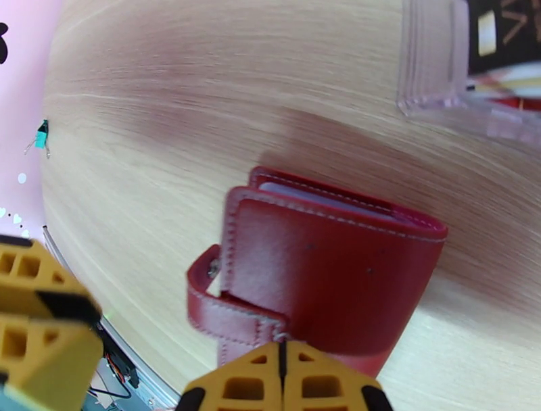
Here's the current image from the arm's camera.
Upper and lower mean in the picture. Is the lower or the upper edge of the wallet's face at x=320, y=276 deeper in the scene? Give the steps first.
Normal (right, down, forward): (-0.29, 0.25, -0.92)
Result: Lower
